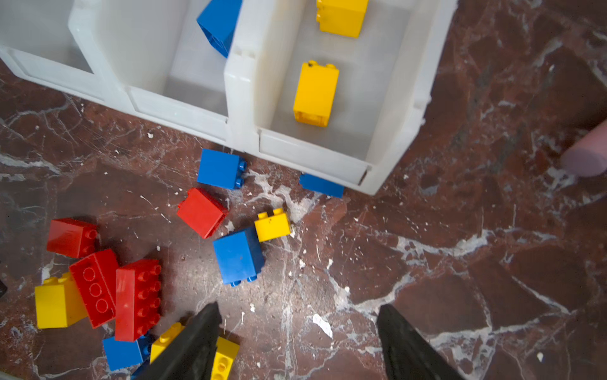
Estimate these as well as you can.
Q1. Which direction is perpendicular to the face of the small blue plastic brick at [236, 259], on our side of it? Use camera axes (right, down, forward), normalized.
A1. [-0.07, 0.00, -1.00]

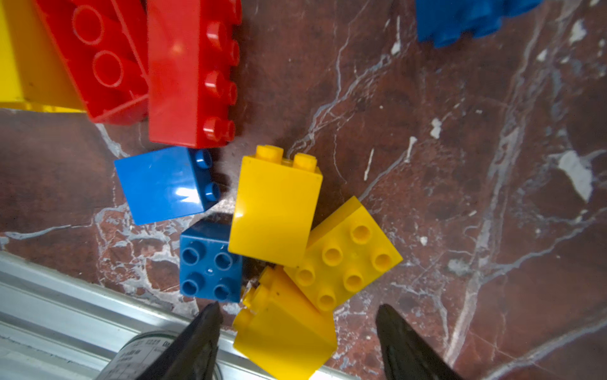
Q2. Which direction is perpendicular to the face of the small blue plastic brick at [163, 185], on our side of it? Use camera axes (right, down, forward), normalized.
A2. [-0.02, 0.21, -0.98]

